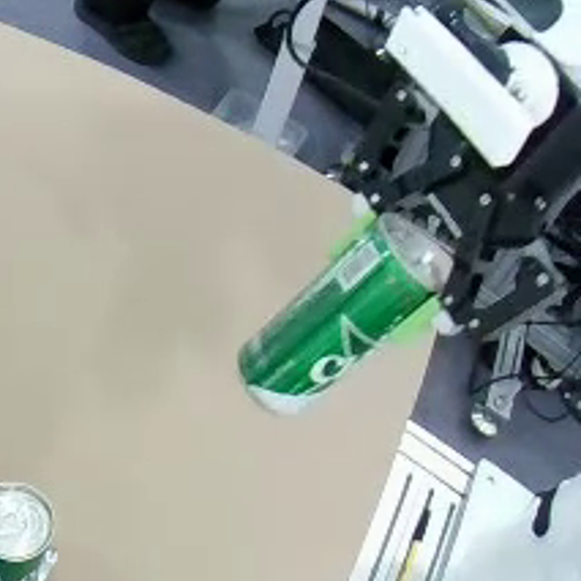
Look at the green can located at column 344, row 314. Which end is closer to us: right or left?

The right end

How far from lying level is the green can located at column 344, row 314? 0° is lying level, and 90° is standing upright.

65 degrees

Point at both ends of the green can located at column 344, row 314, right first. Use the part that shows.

column 430, row 227 and column 255, row 399

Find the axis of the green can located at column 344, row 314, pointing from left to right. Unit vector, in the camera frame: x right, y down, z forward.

[0.65, -0.64, -0.42]

